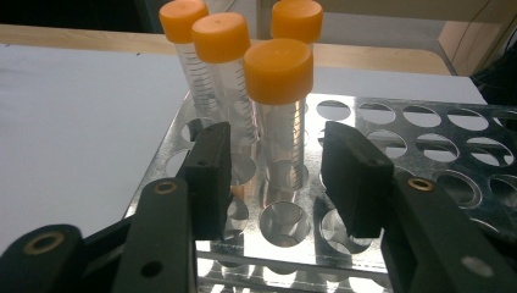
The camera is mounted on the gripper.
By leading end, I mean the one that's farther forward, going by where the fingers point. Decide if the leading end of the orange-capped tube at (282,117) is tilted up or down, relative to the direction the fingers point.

down

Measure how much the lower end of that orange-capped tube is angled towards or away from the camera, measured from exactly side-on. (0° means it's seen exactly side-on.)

47° away

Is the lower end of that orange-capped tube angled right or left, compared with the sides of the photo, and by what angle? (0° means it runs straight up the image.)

3° right

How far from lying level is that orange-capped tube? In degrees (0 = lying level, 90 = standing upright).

85°

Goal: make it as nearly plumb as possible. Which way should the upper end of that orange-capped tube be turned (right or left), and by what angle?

turn it 5° right

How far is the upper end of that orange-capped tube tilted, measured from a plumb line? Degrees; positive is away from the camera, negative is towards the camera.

-2

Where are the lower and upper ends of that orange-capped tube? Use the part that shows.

(286,191) and (278,39)

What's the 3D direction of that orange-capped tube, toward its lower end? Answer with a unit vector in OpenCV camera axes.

(0.11, 0.66, 0.74)

